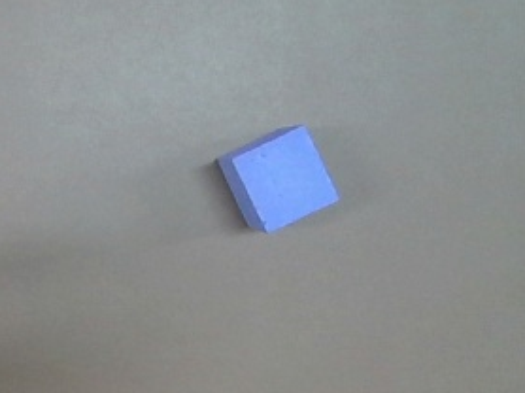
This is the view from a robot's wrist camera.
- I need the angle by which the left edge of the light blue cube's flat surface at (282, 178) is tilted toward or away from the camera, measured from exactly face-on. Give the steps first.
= Normal (right, down, forward): x=0.27, y=0.01, z=-0.96
Result: 17° toward the camera
